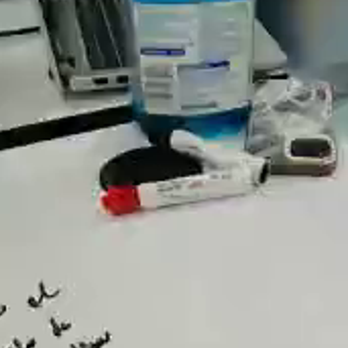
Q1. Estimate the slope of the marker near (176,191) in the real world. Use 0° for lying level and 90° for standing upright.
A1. 2°

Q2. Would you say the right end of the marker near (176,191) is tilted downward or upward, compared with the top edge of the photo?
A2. upward

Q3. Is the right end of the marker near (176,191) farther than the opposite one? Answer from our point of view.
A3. yes

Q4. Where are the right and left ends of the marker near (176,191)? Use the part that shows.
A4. (252,178) and (101,204)

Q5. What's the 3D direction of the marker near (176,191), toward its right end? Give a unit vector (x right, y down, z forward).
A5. (0.98, -0.16, 0.14)

